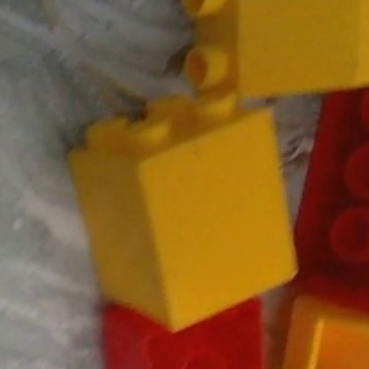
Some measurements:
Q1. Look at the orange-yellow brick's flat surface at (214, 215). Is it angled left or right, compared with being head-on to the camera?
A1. right

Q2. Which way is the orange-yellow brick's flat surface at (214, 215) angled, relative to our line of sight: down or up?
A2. down

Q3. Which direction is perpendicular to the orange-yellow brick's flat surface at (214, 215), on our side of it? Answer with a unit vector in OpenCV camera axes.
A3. x=0.55, y=0.12, z=-0.83

